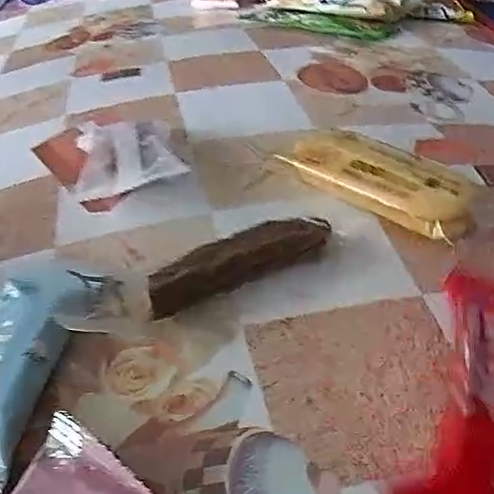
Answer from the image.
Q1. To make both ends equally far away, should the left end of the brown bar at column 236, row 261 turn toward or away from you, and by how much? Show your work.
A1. Ends: left column 144, row 300; right column 331, row 226
Axis, right to left (right, down, forward): (-0.86, 0.33, -0.39)
Result: Turn it 22° away from me

